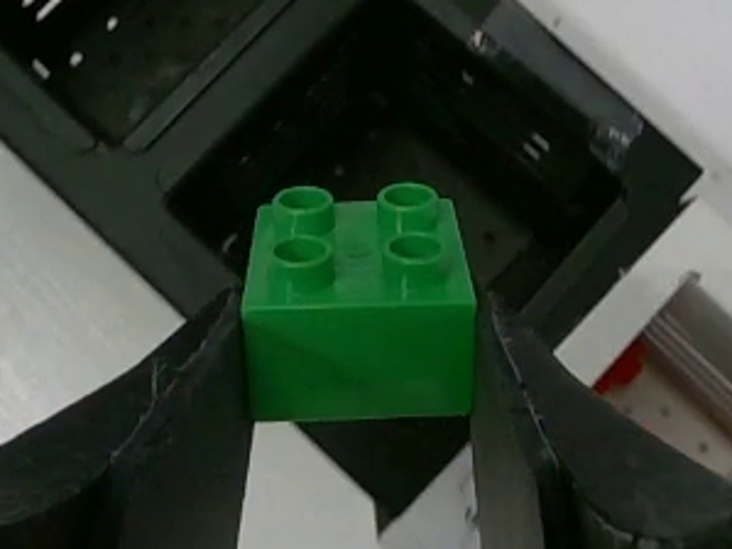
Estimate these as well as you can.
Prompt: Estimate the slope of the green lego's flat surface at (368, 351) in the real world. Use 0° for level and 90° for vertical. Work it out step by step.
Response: Normal (right, down, forward): [0.01, 0.50, -0.87]
Up: [0.02, -0.06, -1.00]
Result: 34 degrees.

